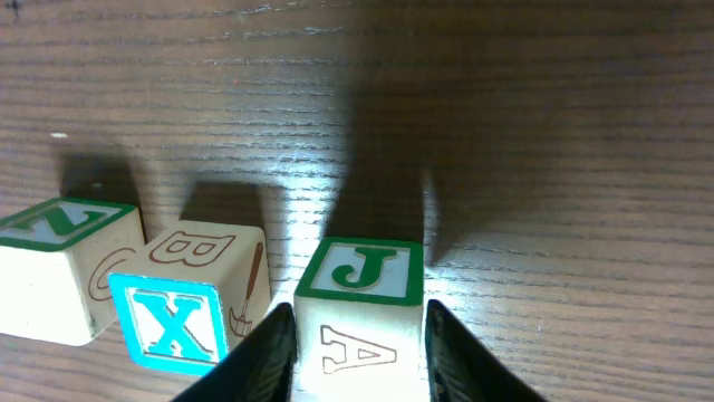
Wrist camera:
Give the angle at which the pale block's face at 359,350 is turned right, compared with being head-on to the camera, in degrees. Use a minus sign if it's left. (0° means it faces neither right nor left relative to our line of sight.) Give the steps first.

Normal (right, down, forward): [-0.12, 0.30, -0.95]
Result: -9

